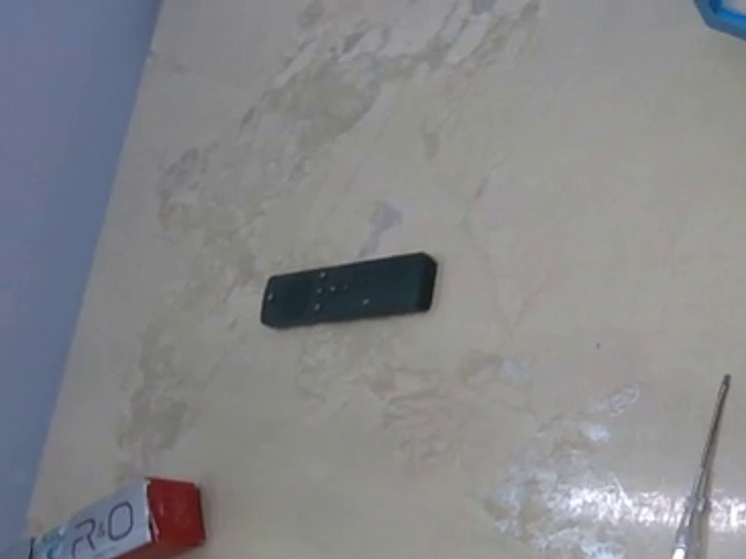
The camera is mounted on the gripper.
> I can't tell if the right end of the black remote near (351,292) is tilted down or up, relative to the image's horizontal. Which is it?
Up
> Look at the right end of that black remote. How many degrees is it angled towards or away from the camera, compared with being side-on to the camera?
Towards by 45°
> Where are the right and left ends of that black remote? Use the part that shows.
(439,277) and (257,307)
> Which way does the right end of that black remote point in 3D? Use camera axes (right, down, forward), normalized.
[0.71, -0.15, -0.69]
